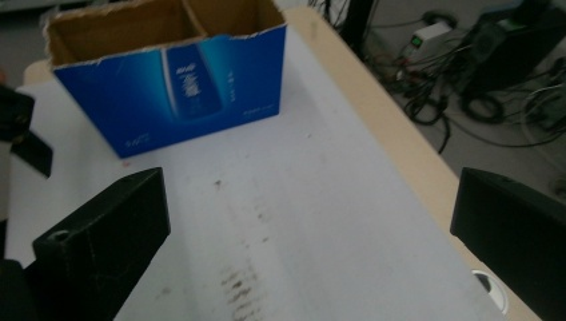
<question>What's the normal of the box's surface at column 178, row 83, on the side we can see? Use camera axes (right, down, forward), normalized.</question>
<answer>[0.37, 0.80, -0.47]</answer>
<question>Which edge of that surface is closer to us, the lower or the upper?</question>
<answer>upper</answer>
